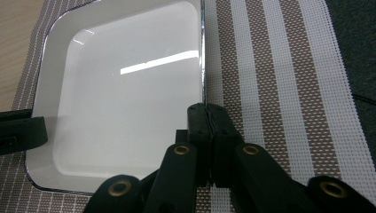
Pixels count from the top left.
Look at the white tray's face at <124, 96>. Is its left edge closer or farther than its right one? farther
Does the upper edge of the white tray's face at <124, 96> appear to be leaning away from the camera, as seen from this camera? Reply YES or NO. YES
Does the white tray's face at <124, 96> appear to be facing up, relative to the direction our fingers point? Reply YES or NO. YES
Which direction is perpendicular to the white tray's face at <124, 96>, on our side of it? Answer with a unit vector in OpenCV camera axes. [-0.32, -0.27, -0.91]
